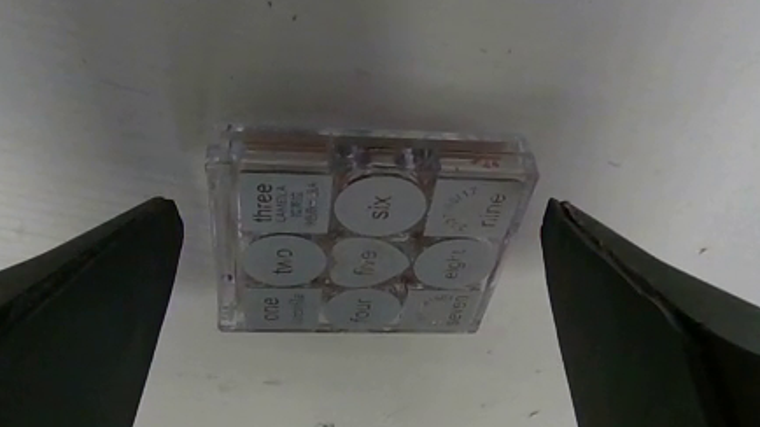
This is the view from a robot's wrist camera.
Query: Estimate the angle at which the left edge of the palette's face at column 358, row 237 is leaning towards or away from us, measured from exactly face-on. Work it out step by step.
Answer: Normal (right, down, forward): x=0.04, y=0.75, z=-0.66
Result: towards by 2°
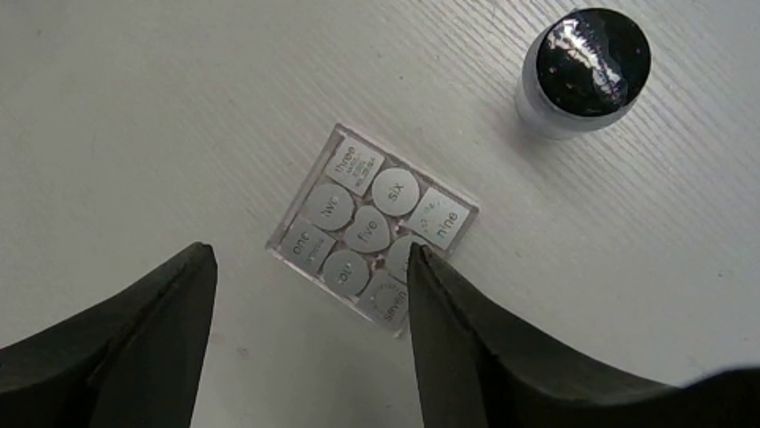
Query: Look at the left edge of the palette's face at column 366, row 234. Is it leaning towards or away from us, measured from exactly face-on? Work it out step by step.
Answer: Normal (right, down, forward): x=-0.21, y=0.06, z=-0.98
Result: away
